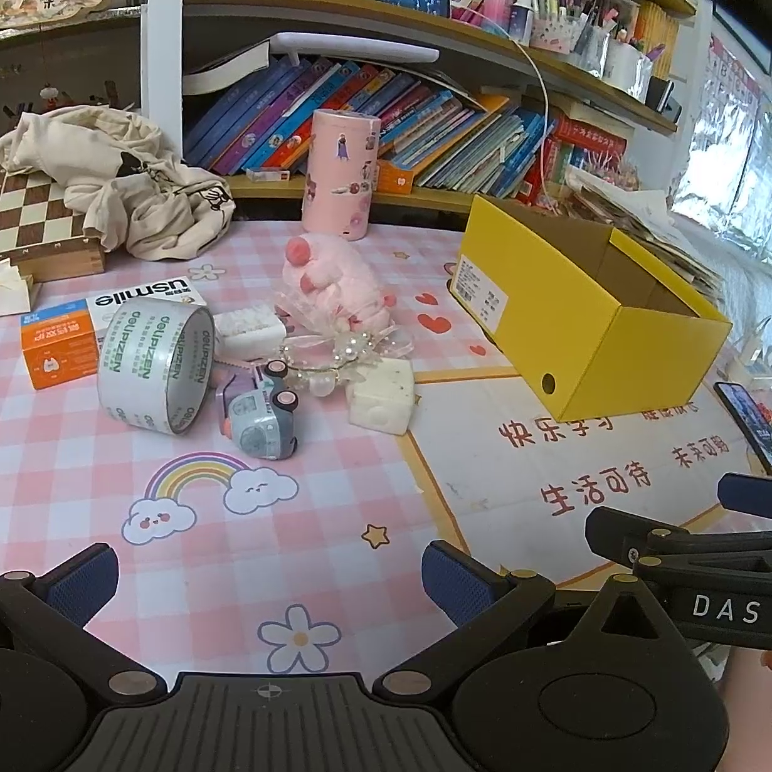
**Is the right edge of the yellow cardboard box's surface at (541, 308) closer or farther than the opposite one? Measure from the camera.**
closer

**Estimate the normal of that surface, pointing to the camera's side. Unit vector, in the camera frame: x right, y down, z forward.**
(-0.91, 0.07, -0.41)

